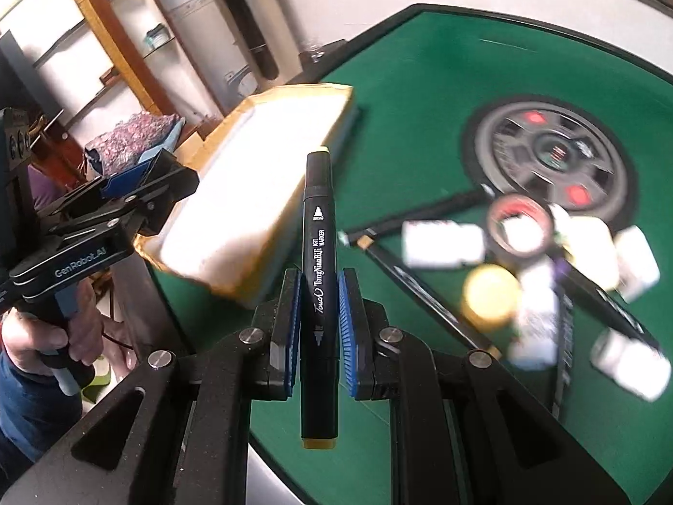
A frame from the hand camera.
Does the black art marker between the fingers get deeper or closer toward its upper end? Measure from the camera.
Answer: deeper
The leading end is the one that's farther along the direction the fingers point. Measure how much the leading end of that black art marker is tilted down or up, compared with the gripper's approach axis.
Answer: up by 42 degrees
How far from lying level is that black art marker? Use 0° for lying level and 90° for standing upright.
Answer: 6 degrees
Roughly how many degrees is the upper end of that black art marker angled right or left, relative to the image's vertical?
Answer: 0 degrees
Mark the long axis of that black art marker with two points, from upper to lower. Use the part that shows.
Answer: x=318, y=147 and x=319, y=449
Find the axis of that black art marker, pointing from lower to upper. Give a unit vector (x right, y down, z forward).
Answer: x=-0.03, y=-0.91, z=0.40
